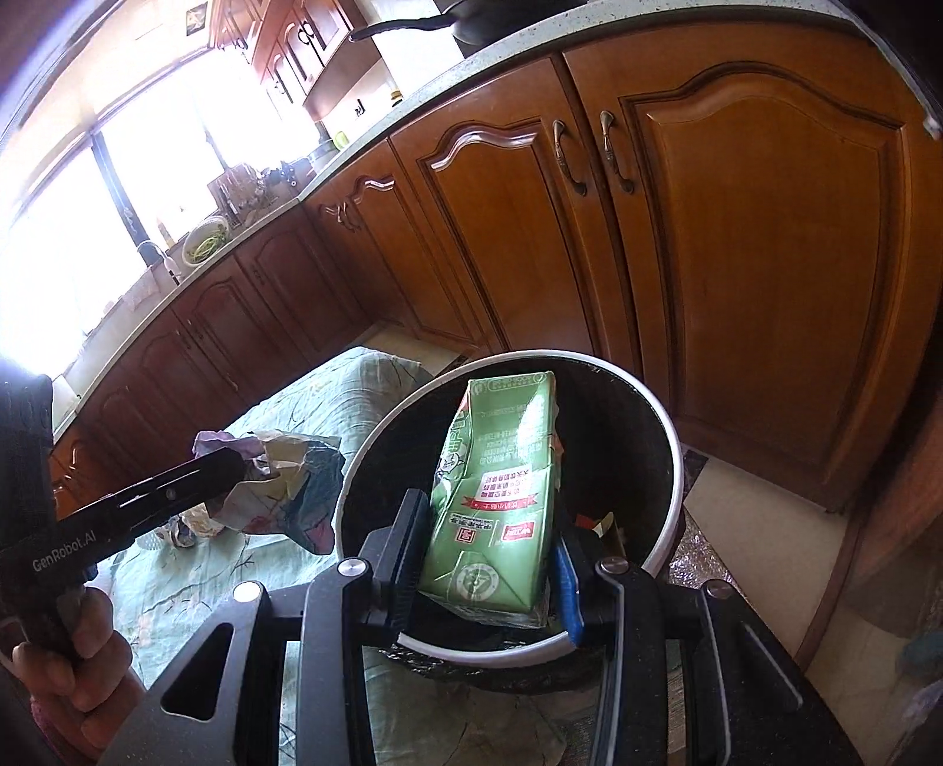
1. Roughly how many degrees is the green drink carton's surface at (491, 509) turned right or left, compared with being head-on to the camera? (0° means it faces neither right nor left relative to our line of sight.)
24 degrees left
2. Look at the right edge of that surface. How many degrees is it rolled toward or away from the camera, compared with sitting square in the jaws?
23 degrees toward
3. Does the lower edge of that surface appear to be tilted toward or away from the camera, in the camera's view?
Toward
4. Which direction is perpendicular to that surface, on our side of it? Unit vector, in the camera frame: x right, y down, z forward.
(-0.40, -0.71, -0.58)
